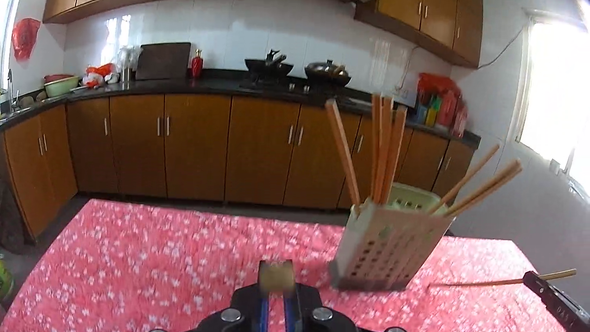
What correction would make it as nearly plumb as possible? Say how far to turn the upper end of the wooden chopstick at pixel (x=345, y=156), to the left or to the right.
turn it right by 25 degrees

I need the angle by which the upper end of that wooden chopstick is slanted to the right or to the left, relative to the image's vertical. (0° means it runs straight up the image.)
left by 14 degrees

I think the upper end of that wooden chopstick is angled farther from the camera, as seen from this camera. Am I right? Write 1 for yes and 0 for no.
0

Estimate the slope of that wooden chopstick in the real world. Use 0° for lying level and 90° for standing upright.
54 degrees

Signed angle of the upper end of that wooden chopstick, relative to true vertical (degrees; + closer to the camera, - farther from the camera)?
29

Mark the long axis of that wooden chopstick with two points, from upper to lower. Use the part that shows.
(x=329, y=99) and (x=358, y=214)

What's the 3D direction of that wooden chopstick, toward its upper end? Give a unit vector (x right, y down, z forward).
(-0.33, -0.71, -0.62)

